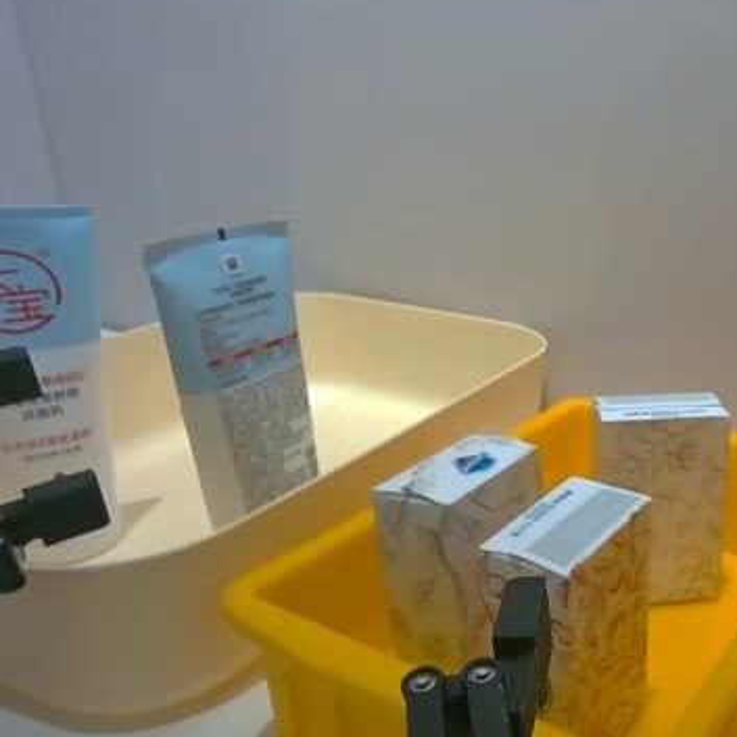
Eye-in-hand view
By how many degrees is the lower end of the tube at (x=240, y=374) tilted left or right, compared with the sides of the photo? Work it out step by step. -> Ends: lower (x=270, y=517); upper (x=209, y=224)
Result: right by 12°
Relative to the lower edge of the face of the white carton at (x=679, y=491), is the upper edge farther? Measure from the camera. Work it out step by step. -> Normal (right, down, forward): [-0.09, 0.29, -0.95]
Result: nope
